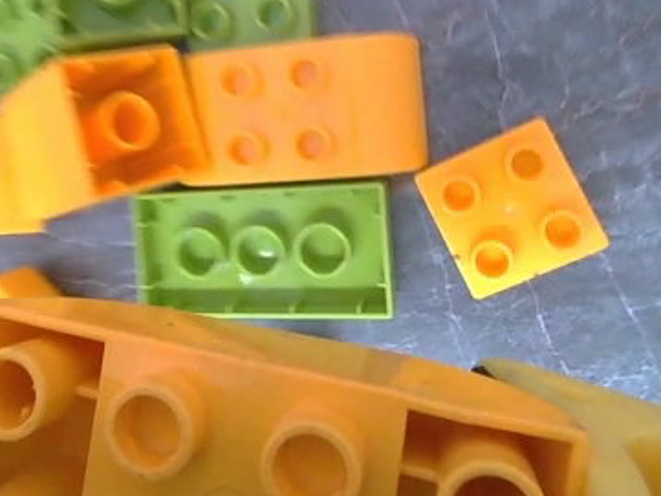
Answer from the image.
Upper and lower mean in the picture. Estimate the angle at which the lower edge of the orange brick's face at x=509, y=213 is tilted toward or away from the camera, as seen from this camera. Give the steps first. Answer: Normal (right, down, forward): x=-0.20, y=0.17, z=-0.96
Result: 7 deg away
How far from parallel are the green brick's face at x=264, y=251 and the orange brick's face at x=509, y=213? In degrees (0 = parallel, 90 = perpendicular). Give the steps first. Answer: Normal (right, down, forward): x=-0.20, y=0.21, z=-0.96
Other normal: x=-0.20, y=0.17, z=-0.96
Result: 2 deg
